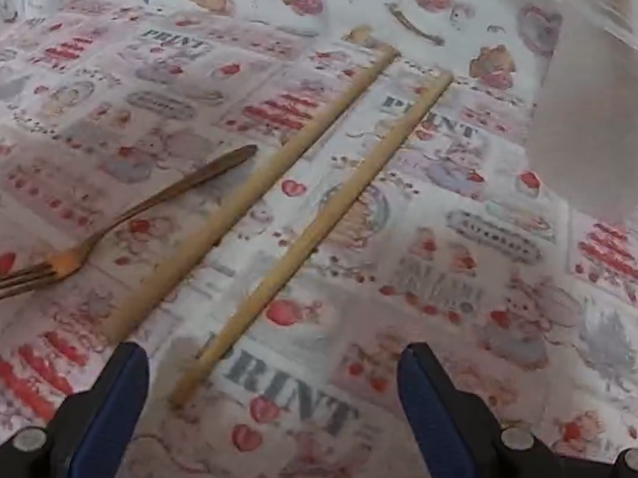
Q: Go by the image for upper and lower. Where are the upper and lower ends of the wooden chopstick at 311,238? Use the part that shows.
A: 449,72 and 168,402
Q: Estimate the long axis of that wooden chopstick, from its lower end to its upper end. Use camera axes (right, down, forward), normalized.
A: (0.53, -0.63, 0.57)
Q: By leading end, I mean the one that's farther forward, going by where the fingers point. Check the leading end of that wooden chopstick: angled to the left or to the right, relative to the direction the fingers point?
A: right
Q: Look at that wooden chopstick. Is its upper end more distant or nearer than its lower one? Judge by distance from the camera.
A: more distant
